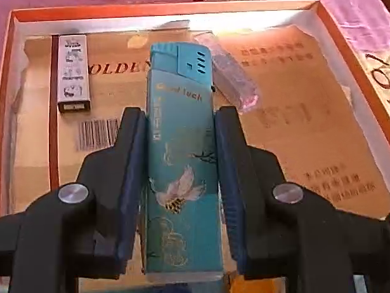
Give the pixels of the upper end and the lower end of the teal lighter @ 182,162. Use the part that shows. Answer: 178,42 and 186,280
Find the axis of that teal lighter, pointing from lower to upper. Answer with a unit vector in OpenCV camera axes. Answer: x=-0.05, y=-0.93, z=0.35
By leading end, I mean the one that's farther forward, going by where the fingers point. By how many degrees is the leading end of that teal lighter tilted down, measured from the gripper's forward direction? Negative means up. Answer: -35
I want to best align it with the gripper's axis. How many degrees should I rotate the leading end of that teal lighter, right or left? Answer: turn it right by 2 degrees
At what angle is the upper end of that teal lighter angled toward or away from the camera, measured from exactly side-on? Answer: away from the camera by 20 degrees
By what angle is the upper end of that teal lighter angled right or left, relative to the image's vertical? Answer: left by 2 degrees
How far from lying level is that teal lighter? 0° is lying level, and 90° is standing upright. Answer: 8 degrees
